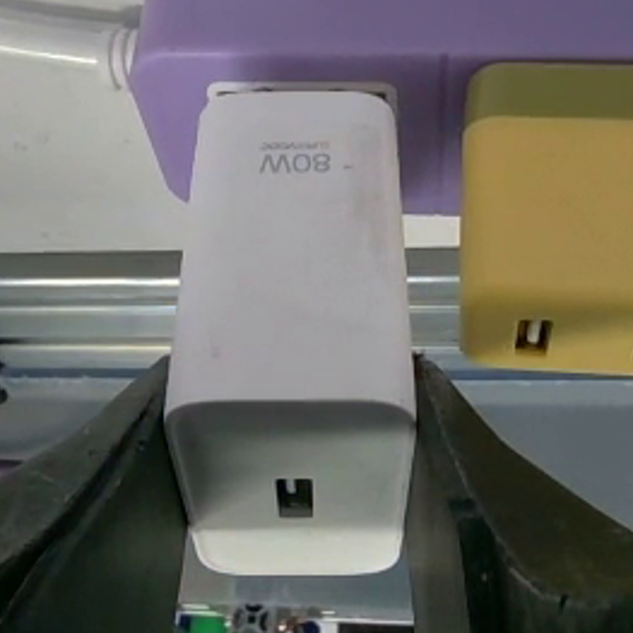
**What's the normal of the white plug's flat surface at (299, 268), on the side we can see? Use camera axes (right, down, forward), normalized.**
x=-0.04, y=-0.58, z=-0.82

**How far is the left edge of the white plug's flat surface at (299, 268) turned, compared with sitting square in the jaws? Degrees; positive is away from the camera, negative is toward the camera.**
1

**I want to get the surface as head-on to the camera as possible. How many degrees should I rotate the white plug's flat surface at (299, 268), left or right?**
turn it 4° right

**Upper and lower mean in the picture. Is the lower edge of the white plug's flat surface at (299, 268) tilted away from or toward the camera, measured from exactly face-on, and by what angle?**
38° toward

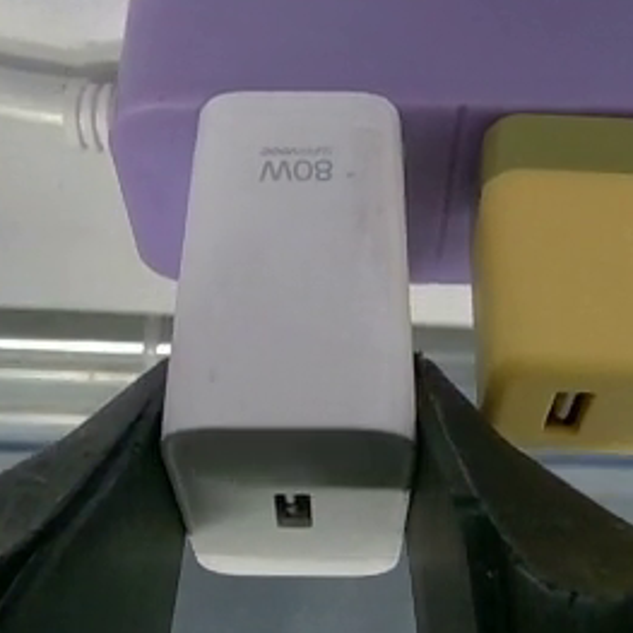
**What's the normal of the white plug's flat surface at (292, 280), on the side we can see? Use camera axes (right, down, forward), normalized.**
x=-0.02, y=-0.47, z=-0.88

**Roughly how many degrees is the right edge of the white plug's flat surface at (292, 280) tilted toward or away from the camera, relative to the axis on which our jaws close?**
0°

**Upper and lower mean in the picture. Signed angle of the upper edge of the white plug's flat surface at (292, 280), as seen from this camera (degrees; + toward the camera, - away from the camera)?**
-30

